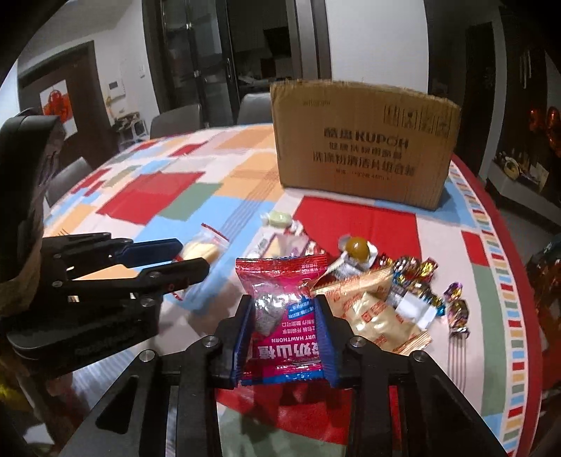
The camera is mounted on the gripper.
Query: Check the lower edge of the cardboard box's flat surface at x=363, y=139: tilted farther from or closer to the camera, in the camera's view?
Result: farther
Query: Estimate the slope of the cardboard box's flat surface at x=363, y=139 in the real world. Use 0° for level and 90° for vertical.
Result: 89 deg
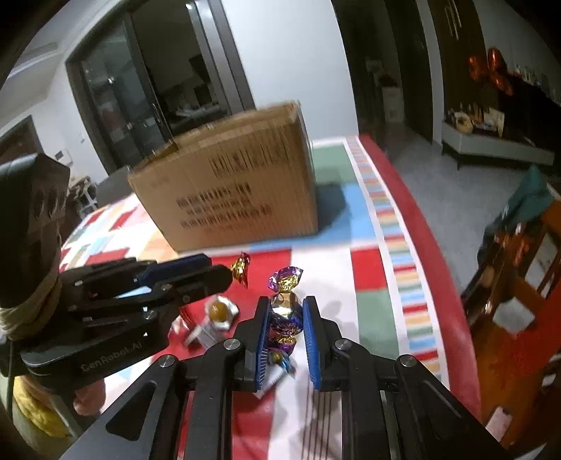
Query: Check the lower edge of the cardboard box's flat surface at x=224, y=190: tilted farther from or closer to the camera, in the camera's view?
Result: farther
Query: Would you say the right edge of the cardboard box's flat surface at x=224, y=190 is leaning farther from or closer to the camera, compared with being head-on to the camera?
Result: closer
